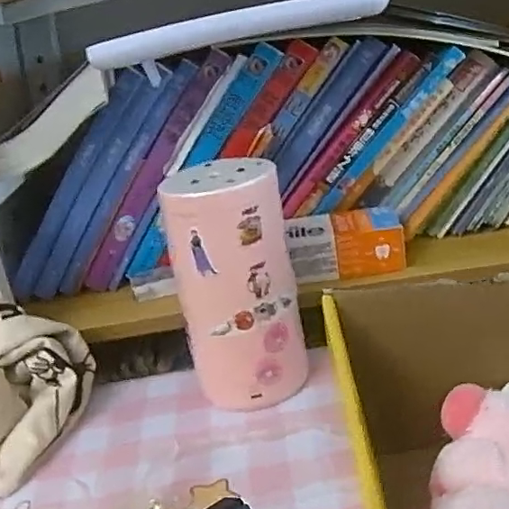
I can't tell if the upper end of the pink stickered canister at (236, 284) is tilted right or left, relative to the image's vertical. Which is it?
Left
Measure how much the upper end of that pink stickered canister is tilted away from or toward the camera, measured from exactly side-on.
Toward the camera by 22°
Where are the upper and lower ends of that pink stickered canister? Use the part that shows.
(214, 160) and (263, 407)
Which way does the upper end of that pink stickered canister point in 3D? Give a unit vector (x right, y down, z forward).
(-0.17, -0.93, -0.33)
